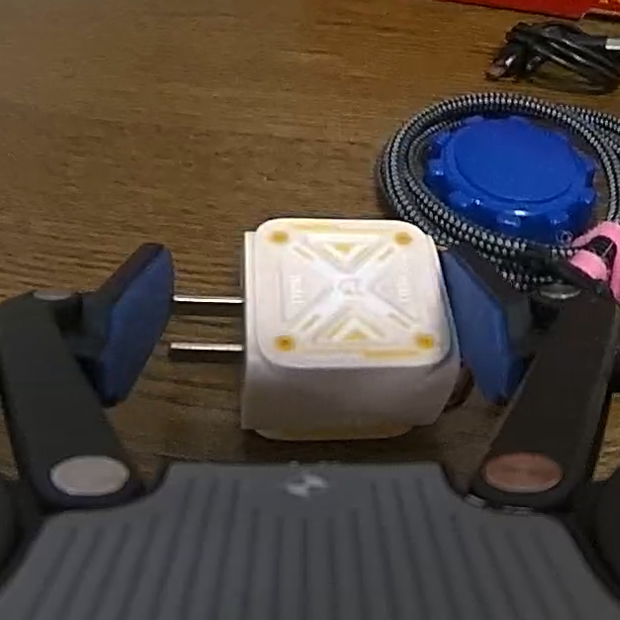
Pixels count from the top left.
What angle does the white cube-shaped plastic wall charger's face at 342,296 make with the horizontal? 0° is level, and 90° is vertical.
3 degrees
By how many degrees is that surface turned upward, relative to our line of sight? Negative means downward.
36
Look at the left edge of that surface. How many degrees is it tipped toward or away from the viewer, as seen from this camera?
4 degrees toward
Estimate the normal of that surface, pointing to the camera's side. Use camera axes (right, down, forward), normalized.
(0.03, -0.57, -0.82)
